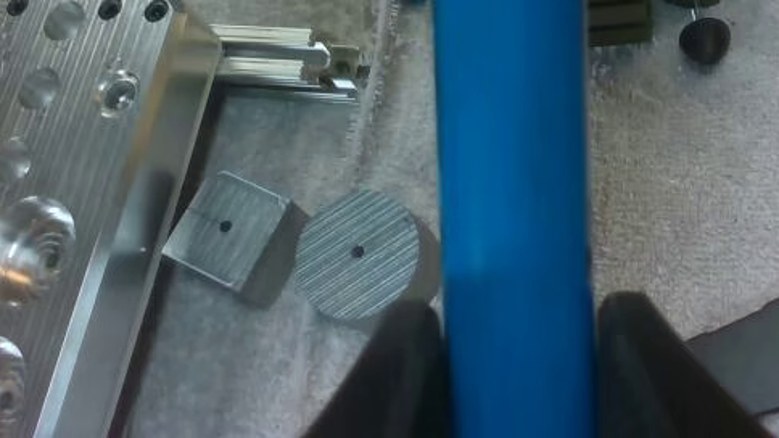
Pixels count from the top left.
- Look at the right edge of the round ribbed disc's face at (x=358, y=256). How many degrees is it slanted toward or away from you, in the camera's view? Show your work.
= Normal (right, down, forward): x=-0.35, y=-0.28, z=-0.89
Result: toward me by 23°
